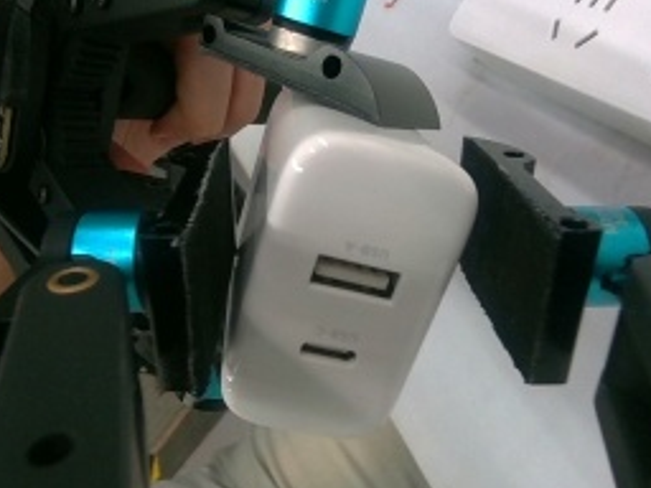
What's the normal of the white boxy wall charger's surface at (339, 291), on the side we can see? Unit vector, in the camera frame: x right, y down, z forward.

(-0.01, 0.48, -0.88)

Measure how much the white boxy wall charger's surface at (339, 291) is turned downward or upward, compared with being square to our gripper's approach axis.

down by 8 deg

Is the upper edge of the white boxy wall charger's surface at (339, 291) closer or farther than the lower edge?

closer

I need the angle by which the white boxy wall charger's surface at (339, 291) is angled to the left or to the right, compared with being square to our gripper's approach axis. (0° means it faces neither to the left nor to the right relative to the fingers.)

left by 3 deg

